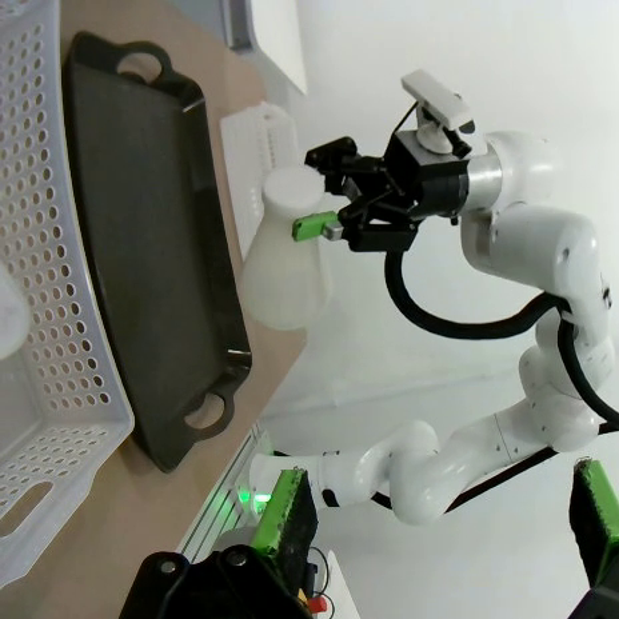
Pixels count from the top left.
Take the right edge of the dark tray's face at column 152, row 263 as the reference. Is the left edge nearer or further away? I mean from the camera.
nearer

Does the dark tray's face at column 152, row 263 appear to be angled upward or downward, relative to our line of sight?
up

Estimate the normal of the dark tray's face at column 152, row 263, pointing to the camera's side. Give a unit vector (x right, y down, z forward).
(0.96, -0.16, -0.23)

